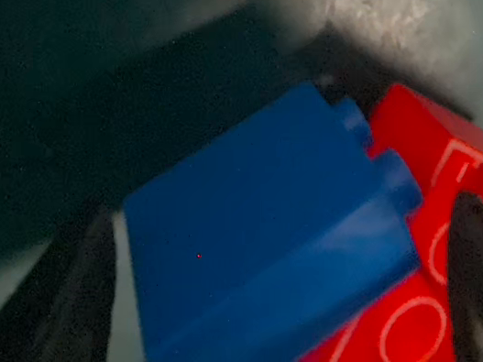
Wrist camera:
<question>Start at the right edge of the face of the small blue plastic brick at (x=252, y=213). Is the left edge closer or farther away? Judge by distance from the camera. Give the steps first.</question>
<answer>Normal (right, down, forward): x=-0.41, y=-0.55, z=-0.73
Result: Farther away</answer>
